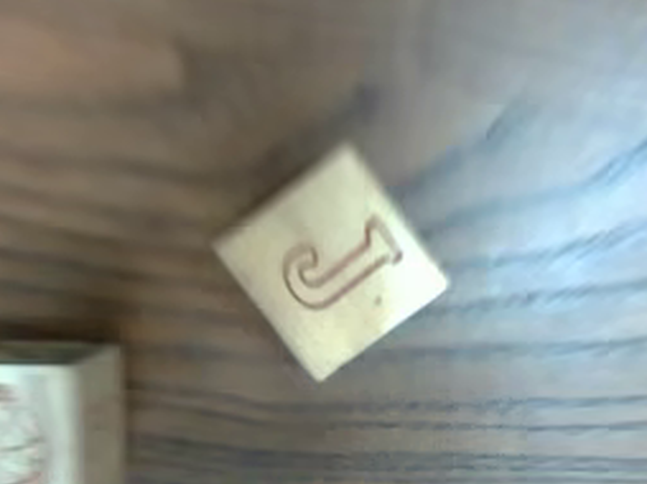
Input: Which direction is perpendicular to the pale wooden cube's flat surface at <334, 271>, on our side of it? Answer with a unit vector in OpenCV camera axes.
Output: x=-0.09, y=0.02, z=-1.00
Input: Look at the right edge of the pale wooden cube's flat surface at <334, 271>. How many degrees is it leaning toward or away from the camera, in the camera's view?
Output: 4 degrees toward the camera.
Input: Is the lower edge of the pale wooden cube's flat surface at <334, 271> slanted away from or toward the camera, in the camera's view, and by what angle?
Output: 3 degrees away from the camera.
